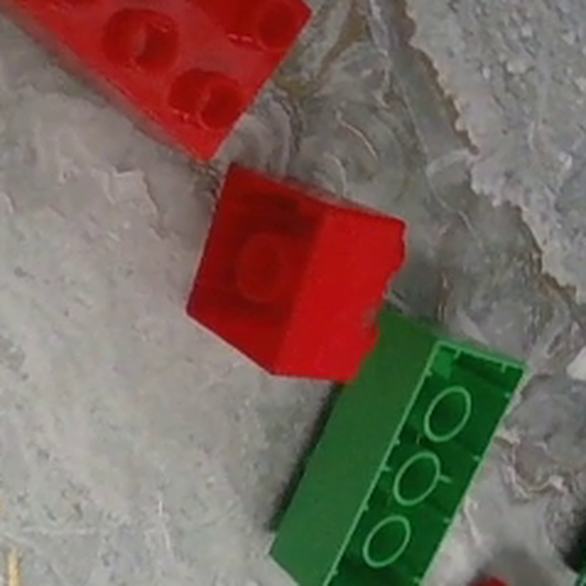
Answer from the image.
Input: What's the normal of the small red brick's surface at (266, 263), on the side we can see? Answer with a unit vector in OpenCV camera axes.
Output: [-0.75, -0.13, -0.65]
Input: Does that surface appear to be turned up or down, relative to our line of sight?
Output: Up
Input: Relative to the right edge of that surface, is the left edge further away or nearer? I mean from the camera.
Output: Further away
